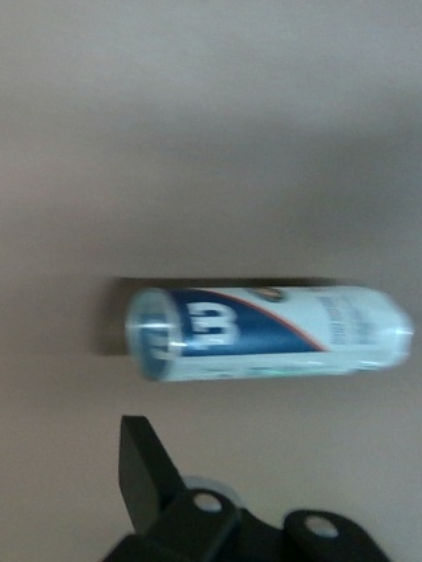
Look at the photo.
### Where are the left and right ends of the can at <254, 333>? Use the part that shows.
<126, 335> and <412, 330>

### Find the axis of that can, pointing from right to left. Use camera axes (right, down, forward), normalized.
[-0.90, 0.02, -0.44]

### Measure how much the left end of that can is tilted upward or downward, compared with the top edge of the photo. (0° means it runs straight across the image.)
1 degree down

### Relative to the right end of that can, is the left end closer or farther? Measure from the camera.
Closer

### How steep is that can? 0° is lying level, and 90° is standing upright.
5 degrees

